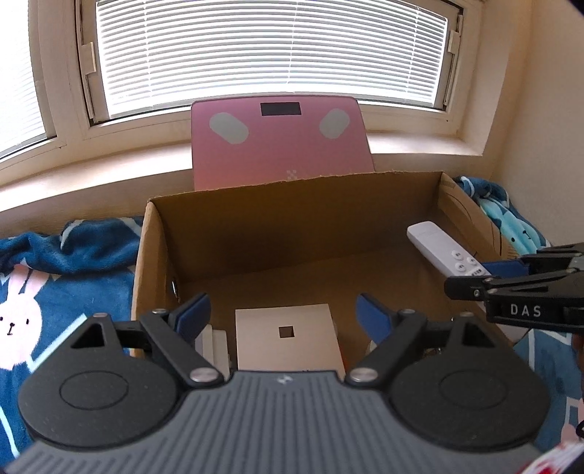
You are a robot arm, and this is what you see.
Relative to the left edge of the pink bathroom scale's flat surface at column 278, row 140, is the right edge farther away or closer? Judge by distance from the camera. Farther away
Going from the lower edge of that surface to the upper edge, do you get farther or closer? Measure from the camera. Farther
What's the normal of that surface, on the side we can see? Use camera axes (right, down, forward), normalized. (0.21, -0.11, -0.97)
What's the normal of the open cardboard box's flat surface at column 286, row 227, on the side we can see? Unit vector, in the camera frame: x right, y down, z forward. (0.26, 0.70, -0.66)
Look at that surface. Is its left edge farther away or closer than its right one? Closer
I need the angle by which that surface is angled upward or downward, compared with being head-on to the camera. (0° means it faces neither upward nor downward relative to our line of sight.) 45 degrees down
